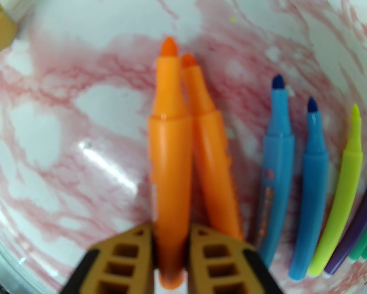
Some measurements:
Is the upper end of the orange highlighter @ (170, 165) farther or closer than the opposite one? Closer.
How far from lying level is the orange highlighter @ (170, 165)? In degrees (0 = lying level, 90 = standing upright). 1°.
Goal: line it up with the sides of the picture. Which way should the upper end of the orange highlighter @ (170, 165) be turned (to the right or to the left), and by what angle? Turn it to the right by 1°.
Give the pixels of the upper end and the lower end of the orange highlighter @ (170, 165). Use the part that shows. (167, 37) and (173, 288)
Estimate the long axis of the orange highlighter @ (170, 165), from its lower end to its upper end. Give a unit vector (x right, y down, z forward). [-0.01, -0.98, -0.21]
